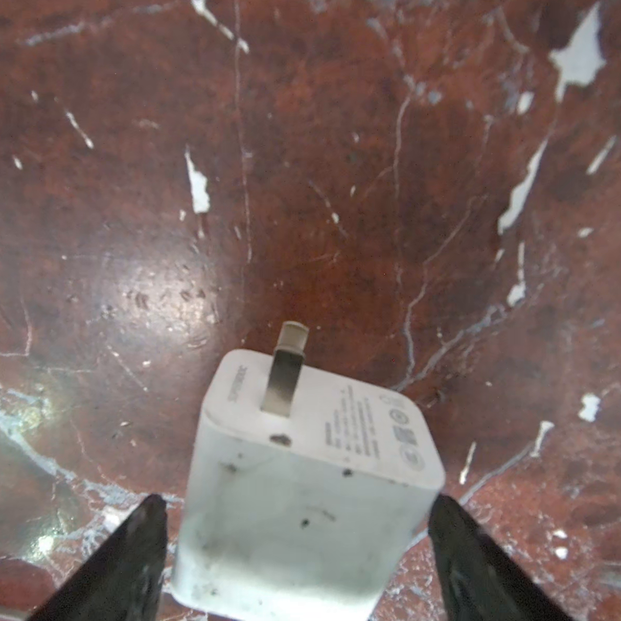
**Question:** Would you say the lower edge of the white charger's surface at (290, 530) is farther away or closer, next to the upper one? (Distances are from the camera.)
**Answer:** Farther away

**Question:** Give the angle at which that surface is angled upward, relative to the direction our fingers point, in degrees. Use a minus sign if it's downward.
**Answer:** 6

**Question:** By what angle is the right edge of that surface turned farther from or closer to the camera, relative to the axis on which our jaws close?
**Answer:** 3° closer to the camera

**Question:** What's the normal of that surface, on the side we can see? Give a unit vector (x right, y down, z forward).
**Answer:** (0.01, 0.36, -0.93)

